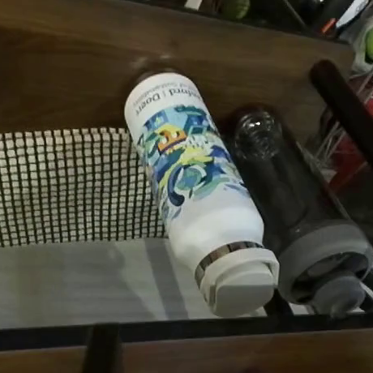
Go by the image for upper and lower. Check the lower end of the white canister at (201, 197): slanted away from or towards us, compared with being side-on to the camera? towards
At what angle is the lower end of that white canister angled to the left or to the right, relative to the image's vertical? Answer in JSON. {"direction": "right", "degrees": 22}
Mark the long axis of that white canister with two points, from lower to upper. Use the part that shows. (248, 312) and (150, 75)
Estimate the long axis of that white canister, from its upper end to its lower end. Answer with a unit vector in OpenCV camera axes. (0.29, 0.72, -0.63)
